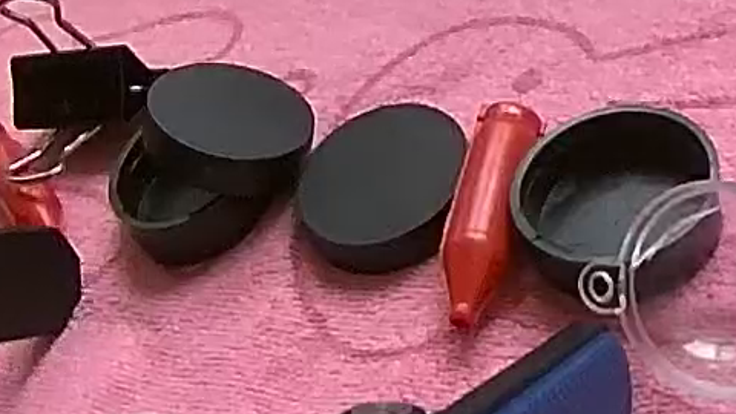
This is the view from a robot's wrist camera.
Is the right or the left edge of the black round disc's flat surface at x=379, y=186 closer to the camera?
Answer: Right
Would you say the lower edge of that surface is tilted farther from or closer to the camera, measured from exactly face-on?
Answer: Closer
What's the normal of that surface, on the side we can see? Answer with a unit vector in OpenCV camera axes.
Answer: [-0.34, -0.66, -0.67]
